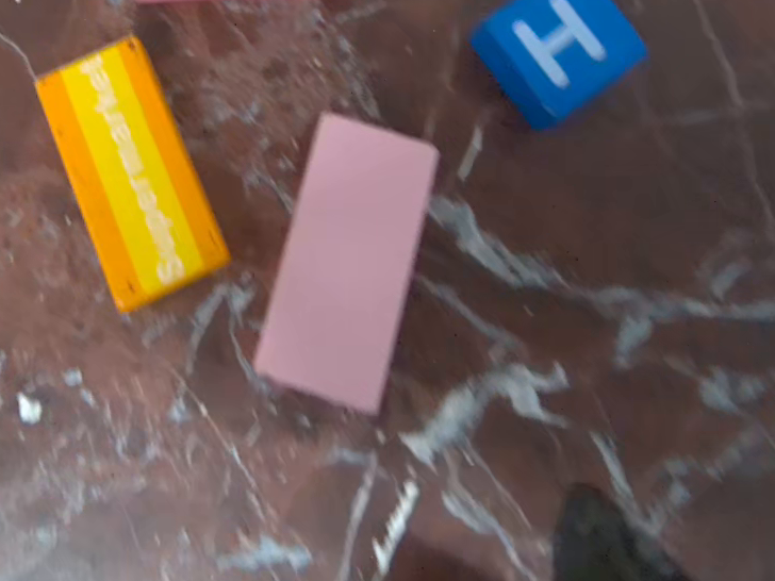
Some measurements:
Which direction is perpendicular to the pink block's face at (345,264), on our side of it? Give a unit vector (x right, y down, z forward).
[0.13, 0.02, -0.99]

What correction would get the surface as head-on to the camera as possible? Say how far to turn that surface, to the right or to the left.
Turn it to the left by 5°.

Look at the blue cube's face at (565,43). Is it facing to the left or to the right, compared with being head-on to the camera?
To the right.

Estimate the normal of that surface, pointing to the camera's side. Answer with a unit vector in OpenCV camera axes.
[0.15, 0.02, -0.99]

